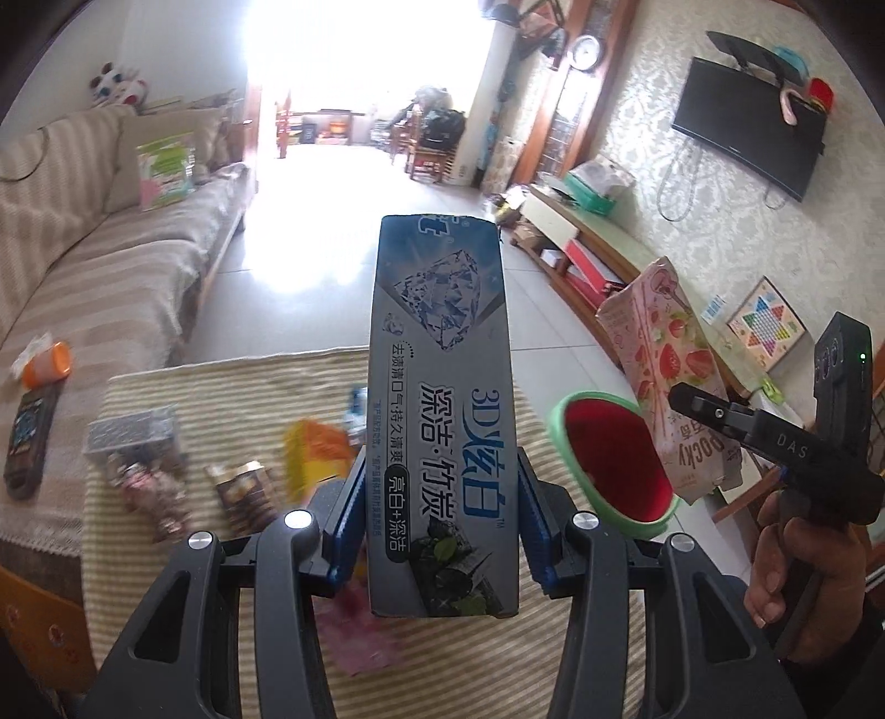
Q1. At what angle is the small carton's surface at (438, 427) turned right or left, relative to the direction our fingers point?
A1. 2° right

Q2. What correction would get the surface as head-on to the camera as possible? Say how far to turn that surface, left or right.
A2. Turn it 2° left

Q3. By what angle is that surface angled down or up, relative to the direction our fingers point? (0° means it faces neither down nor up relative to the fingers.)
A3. 30° up

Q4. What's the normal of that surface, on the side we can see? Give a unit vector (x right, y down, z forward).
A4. x=0.05, y=-0.29, z=-0.95

